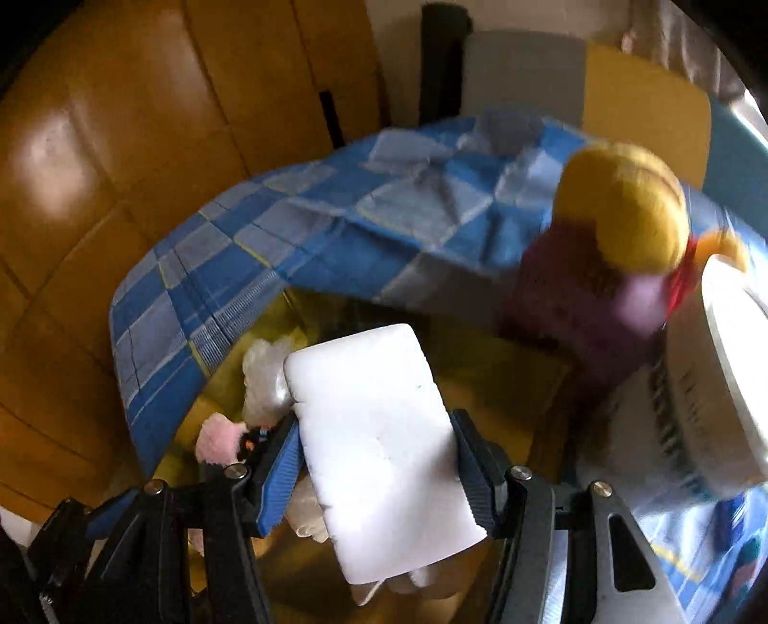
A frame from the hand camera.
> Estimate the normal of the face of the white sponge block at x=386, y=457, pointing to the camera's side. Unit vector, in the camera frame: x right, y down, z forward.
(0.03, -0.47, -0.88)
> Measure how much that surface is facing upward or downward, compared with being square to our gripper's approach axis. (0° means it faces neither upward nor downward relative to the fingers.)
38° upward
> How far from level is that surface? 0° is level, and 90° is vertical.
17°
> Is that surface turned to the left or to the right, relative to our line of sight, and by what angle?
2° to the right
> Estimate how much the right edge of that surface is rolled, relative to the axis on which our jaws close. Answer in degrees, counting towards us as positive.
0
